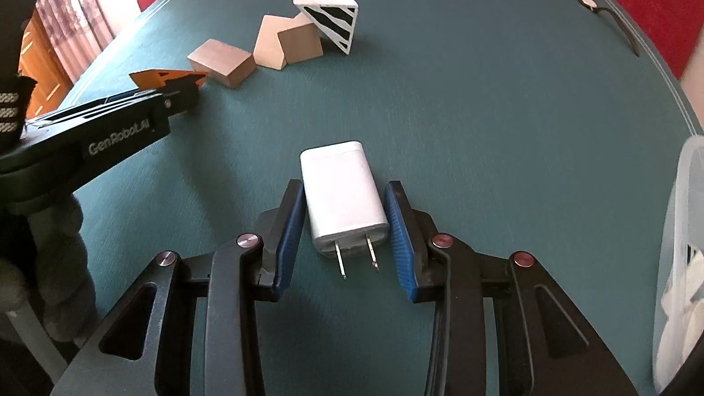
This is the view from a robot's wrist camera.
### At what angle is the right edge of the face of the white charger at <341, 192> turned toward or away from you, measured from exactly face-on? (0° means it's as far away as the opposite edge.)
Toward by 4°.

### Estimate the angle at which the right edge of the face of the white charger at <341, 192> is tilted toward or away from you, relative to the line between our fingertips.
Toward by 3°.

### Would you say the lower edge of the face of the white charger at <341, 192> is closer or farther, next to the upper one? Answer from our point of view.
Closer.

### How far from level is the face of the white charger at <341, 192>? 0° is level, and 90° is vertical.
6°.

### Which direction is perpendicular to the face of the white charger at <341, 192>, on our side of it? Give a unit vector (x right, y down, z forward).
(-0.03, -0.48, -0.88)

